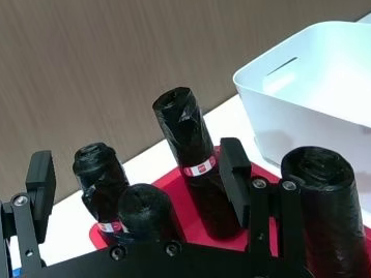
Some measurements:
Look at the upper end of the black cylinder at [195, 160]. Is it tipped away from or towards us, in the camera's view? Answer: towards us
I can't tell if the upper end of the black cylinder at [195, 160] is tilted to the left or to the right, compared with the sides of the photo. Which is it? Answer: to the left
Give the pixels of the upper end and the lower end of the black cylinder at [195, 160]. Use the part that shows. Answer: [169, 90] and [225, 238]
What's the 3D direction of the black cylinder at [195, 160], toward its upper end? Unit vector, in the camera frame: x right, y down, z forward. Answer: [-0.31, -0.85, -0.43]
